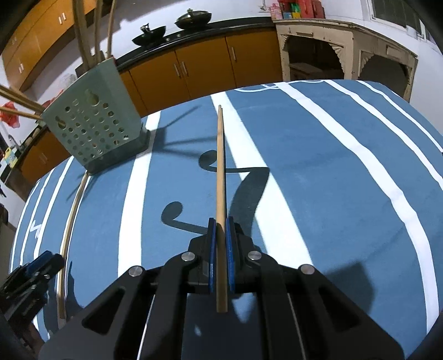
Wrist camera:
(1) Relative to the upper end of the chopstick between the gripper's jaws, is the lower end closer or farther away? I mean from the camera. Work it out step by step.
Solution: Ends: lower (222, 312); upper (220, 105)
Axis, upper to lower (right, down, forward): x=0.01, y=0.71, z=-0.71
Result: Closer.
